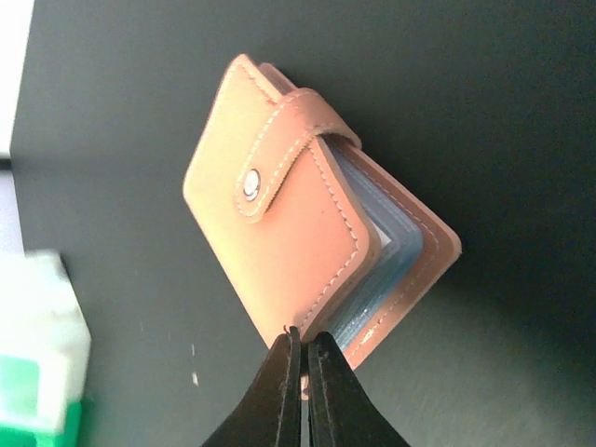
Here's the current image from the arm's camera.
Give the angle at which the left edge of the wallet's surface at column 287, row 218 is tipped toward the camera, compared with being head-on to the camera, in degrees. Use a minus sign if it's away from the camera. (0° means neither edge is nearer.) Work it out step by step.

Normal (right, down, forward): [-0.77, -0.02, -0.64]
Result: -52

